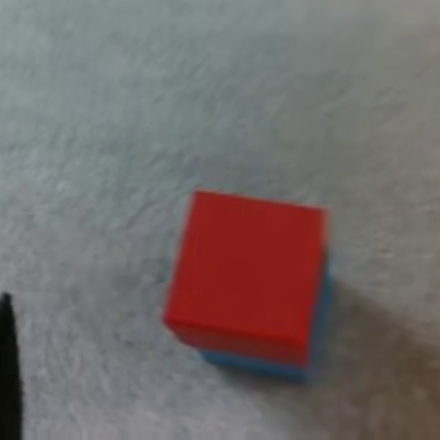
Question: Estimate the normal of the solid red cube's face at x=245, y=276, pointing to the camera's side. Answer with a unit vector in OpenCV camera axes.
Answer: (-0.15, -0.30, -0.94)

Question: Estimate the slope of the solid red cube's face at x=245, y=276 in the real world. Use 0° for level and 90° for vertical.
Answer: 1 degree

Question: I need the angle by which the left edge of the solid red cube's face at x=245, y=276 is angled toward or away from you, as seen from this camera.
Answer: 7 degrees away

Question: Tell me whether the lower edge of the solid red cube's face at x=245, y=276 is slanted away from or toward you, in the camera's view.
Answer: toward

